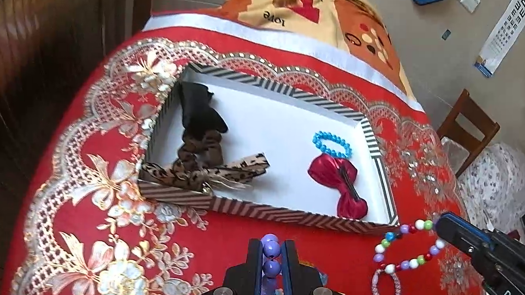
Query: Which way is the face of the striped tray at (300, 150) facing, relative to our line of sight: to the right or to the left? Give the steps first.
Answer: Normal (right, down, forward): x=0.31, y=-0.62, z=-0.72
Result: To the right.
